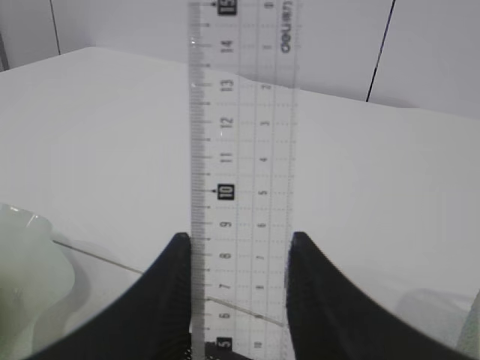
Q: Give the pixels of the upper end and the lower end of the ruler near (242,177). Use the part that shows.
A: (244,0) and (240,359)
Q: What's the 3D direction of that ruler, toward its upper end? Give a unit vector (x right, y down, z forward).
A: x=0.01, y=-0.97, z=-0.23
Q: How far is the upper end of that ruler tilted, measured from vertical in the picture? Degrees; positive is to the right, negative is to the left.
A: 1
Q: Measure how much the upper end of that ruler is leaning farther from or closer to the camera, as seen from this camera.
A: Closer to the camera by 16 deg.
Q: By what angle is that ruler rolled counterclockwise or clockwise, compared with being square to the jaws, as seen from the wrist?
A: 0 deg.
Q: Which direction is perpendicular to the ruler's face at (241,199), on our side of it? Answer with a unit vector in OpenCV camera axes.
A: x=0.00, y=0.24, z=-0.97
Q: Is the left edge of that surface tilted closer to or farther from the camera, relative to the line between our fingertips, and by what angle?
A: Farther from the camera by 2 deg.
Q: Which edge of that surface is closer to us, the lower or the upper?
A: The upper edge.
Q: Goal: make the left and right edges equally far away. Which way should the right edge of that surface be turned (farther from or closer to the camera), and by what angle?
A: 0 deg.
